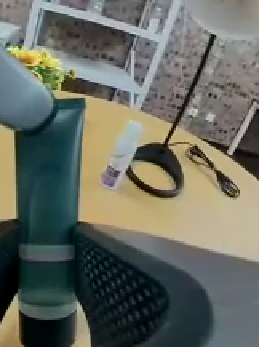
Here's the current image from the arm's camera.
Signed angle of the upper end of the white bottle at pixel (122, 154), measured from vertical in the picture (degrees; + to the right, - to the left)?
24
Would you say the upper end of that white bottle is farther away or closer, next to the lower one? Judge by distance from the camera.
closer
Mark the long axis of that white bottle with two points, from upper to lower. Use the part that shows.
(137, 121) and (106, 188)
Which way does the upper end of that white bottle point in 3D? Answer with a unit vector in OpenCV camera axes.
[0.40, -0.81, -0.44]
